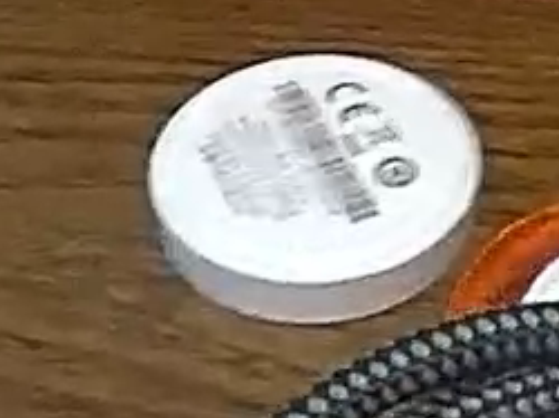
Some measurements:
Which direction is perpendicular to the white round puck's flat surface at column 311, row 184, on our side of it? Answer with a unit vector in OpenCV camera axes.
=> (-0.07, -0.69, -0.72)
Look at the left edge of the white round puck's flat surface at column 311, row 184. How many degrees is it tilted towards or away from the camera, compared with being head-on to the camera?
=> 5° away from the camera.
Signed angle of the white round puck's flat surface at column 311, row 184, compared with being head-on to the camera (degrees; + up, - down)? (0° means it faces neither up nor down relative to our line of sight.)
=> 45
